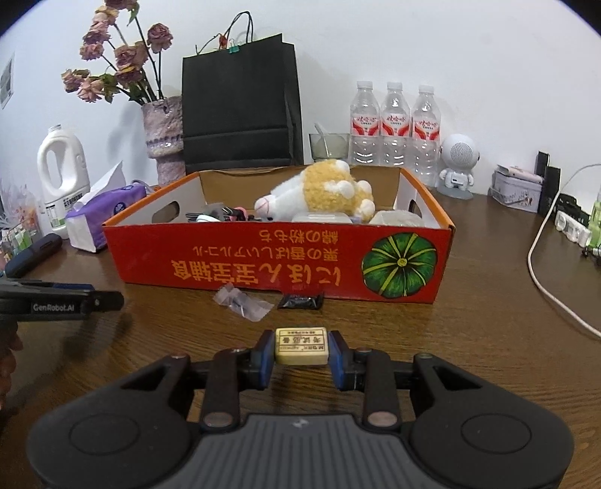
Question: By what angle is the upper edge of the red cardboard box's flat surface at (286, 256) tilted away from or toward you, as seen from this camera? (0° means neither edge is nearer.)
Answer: Toward by 32°.

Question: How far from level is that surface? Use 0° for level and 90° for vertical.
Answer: 87°.

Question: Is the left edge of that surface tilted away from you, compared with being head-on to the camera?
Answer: Yes.

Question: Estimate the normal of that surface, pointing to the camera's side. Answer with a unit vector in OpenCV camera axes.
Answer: [-0.16, 0.49, -0.86]

